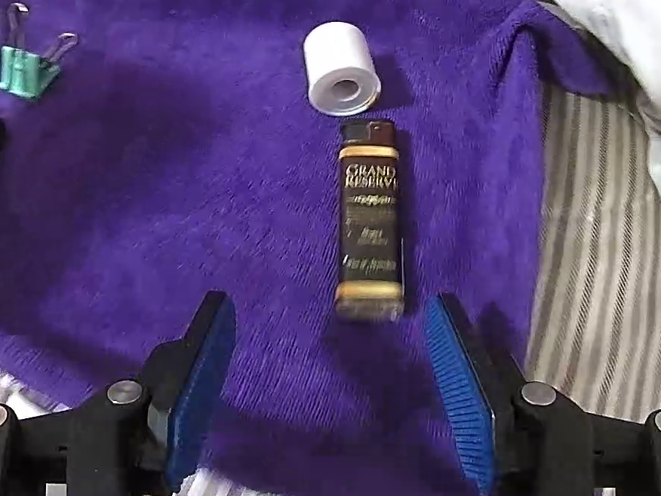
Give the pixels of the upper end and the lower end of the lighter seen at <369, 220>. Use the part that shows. <368, 120> and <368, 320>
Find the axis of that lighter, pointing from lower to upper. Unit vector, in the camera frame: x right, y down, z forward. [0.04, -0.92, 0.39]
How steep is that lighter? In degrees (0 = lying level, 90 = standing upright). 0 degrees
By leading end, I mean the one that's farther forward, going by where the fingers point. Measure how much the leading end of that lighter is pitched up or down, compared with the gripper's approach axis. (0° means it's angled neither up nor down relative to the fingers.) up by 44 degrees
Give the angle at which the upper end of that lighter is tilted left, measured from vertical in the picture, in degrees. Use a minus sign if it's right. 0
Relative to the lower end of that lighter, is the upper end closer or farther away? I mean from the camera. farther away
